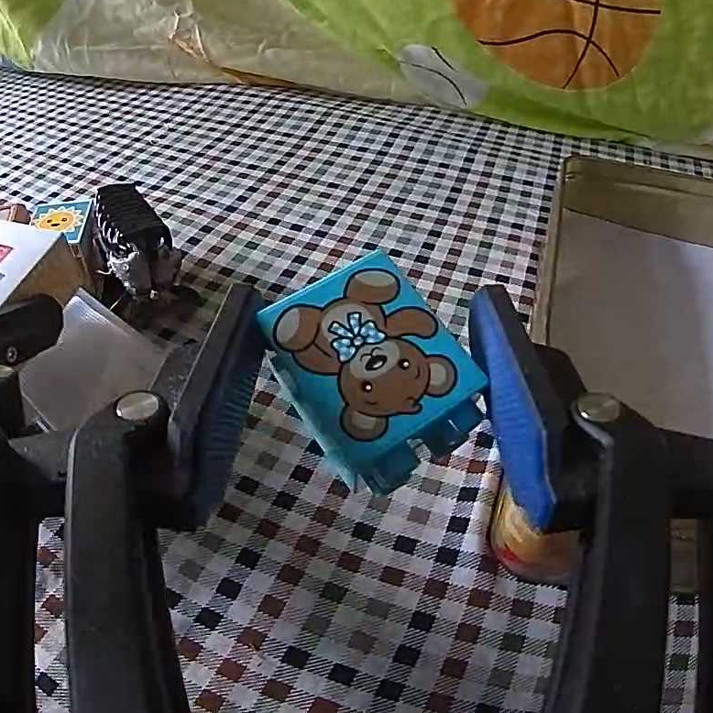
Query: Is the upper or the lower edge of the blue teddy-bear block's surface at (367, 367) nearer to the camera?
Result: the lower edge
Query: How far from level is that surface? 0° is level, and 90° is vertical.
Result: 19°
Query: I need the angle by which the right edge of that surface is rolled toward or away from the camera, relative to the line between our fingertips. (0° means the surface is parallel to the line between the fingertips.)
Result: 0°
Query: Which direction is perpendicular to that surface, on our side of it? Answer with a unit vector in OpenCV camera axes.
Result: x=-0.01, y=-0.38, z=-0.93
